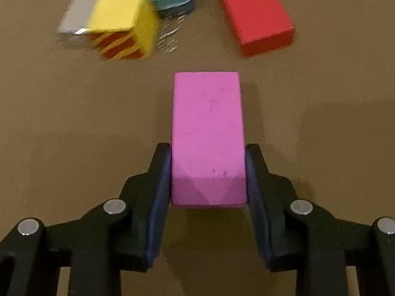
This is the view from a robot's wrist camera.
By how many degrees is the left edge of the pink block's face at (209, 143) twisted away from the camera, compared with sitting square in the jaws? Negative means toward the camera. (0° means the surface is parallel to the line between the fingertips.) -3
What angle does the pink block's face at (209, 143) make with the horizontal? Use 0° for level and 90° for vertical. 11 degrees
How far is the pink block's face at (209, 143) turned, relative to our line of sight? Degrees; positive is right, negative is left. 2
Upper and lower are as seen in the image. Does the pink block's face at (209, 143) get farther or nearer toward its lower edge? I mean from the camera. Nearer
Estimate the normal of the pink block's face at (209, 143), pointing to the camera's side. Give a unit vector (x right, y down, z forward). (0.01, -0.28, -0.96)
